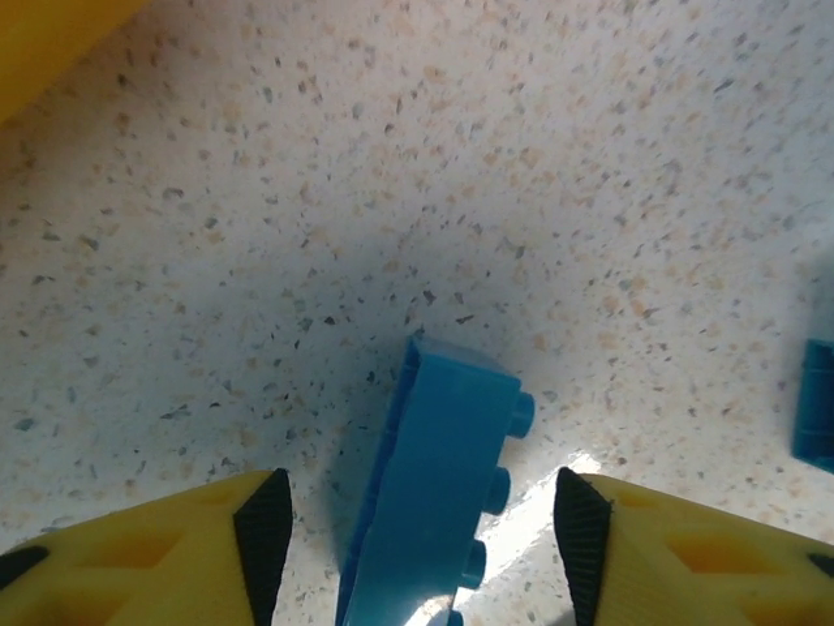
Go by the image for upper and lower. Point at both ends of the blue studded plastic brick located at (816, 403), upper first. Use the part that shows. (821, 341) and (811, 467)
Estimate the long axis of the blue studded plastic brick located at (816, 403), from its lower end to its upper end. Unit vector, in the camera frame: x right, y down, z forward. [0.07, -1.00, -0.02]
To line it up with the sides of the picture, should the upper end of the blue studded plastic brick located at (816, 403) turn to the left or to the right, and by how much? Turn it to the left by 5°
